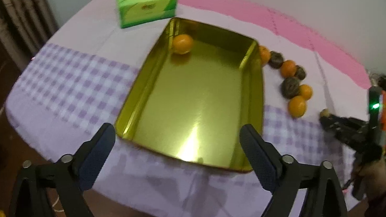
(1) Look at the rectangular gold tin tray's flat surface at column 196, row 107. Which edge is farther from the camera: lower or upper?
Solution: upper
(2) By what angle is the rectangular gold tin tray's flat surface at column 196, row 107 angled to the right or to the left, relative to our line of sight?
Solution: right by 11 degrees
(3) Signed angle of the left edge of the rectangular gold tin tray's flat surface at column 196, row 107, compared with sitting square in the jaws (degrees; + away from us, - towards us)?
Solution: -3
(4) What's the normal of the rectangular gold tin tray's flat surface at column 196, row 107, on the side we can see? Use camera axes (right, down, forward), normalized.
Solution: x=0.16, y=-0.40, z=-0.90
